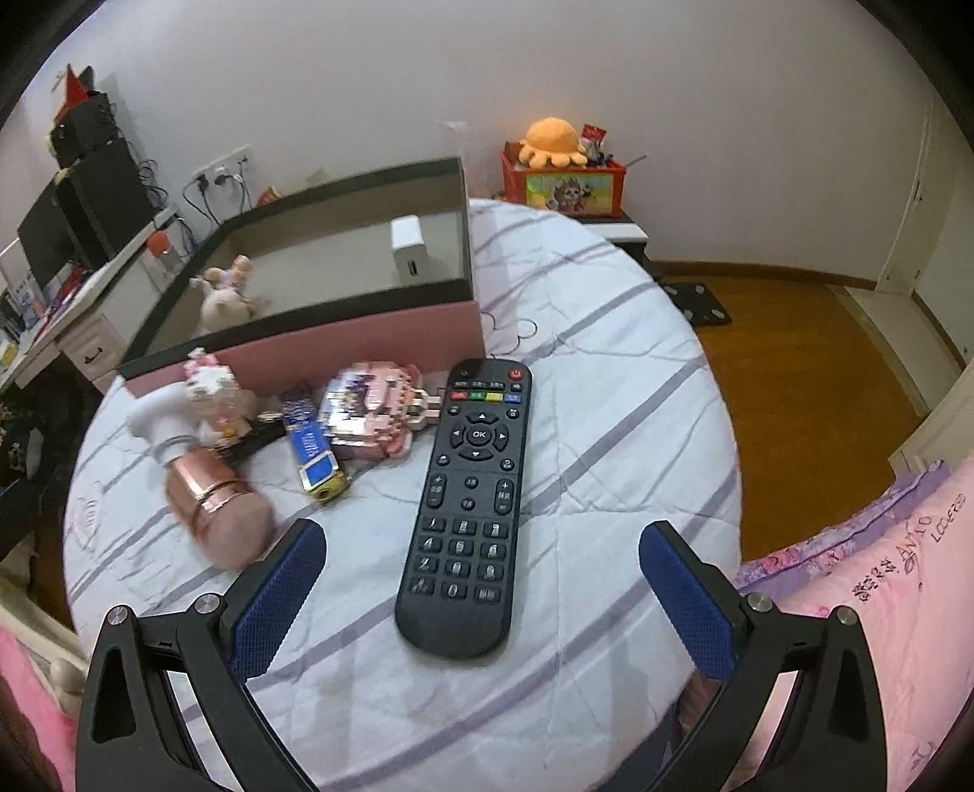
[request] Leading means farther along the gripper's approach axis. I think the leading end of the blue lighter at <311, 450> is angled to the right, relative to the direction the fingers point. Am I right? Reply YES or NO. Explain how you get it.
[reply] Ends: upper <294, 398>; lower <331, 500>
Axis, lower to upper (right, down, forward): (-0.54, -0.64, 0.55)
Fingers: (-0.02, -0.20, 0.98)
Result: NO
